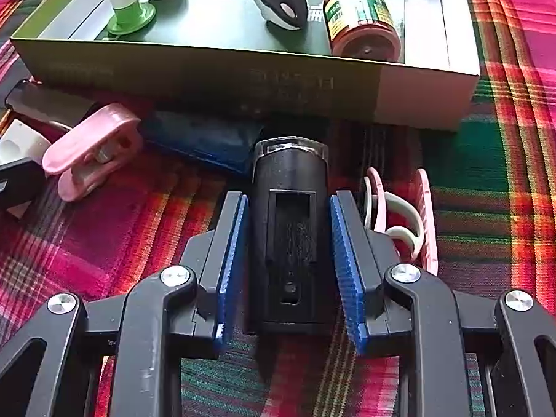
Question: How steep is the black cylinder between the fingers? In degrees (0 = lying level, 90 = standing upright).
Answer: 10°

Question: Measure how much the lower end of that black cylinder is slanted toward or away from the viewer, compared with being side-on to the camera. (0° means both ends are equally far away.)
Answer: Toward by 12°

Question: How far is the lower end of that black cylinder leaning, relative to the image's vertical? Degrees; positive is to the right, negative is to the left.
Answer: 1

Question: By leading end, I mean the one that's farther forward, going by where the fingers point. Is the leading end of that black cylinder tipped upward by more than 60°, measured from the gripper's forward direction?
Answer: No

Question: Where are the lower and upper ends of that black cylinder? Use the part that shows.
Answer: column 291, row 334 and column 288, row 136

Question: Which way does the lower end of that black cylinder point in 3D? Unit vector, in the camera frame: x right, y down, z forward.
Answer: x=0.01, y=0.96, z=-0.27

